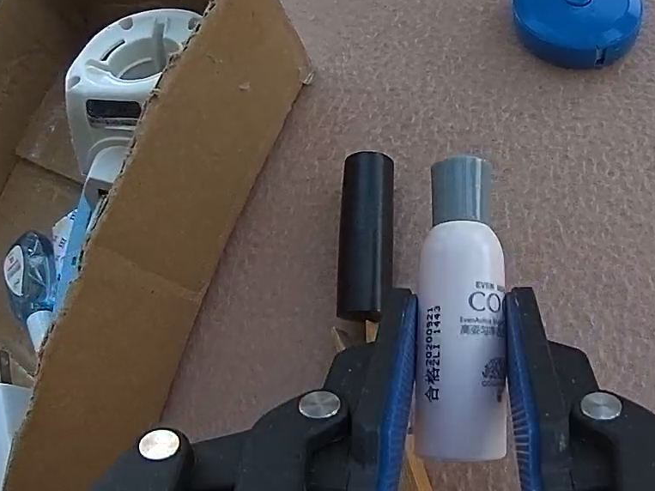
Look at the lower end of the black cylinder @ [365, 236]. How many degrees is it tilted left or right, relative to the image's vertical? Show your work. Ends: lower [362, 321]; upper [369, 151]
Result: 2° left.
